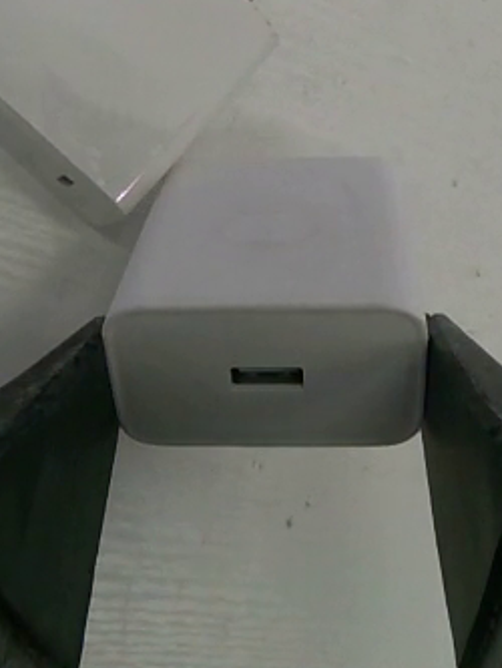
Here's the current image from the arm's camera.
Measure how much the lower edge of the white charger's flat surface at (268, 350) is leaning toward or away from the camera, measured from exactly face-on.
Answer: Away by 38 deg
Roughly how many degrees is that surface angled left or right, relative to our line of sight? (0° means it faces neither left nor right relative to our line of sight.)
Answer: Left by 6 deg
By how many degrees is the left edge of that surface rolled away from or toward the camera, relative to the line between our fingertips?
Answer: Away by 2 deg
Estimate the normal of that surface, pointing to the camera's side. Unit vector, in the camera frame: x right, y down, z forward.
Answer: (-0.10, 0.59, -0.80)
